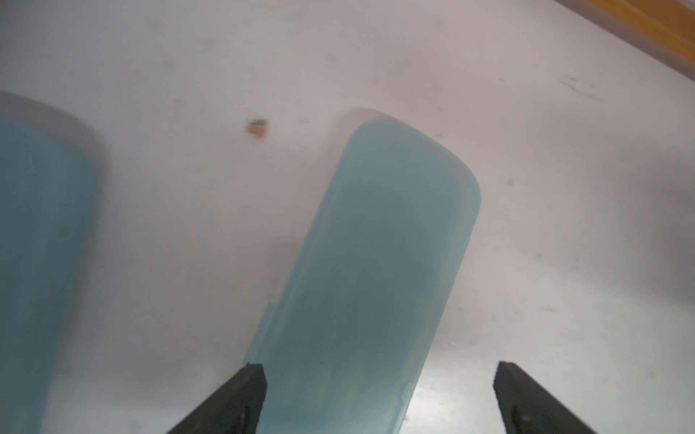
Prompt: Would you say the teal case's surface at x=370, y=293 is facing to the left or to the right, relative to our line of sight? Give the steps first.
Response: Normal (right, down, forward): x=0.13, y=-0.09, z=-0.99
Result: right

